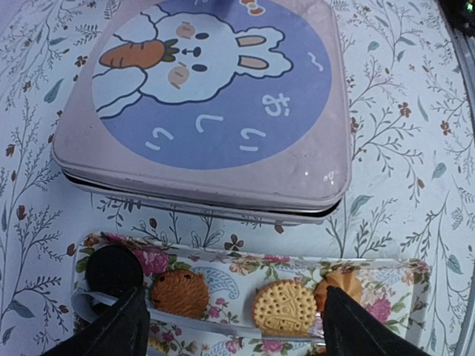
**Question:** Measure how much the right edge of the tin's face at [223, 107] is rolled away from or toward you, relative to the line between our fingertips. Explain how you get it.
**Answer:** Normal (right, down, forward): x=0.04, y=-0.26, z=-0.96
Line between the fingertips: x=1.00, y=0.00, z=0.00
Result: Away by 2°

